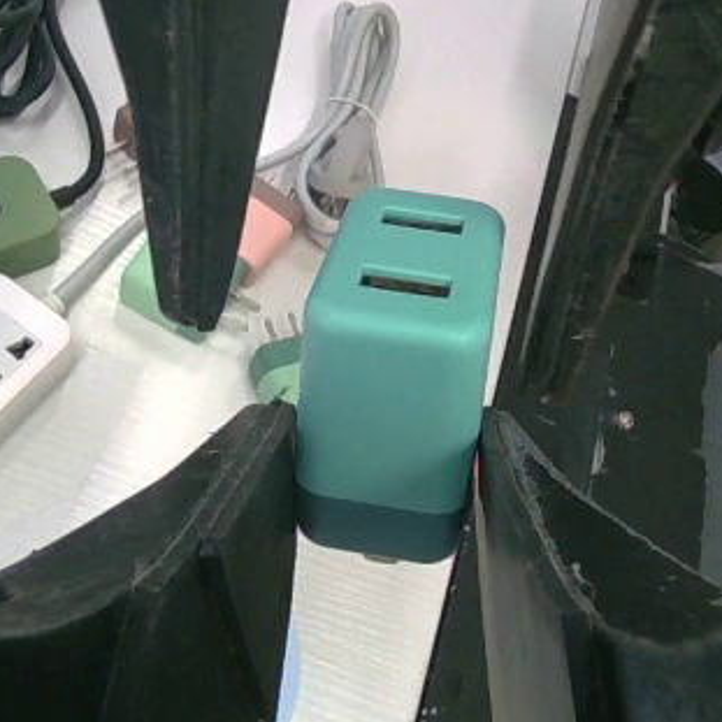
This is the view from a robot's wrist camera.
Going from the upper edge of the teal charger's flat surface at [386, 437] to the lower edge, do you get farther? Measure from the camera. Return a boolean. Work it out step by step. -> Normal (right, down, forward): [-0.16, 0.57, -0.80]
Result: True
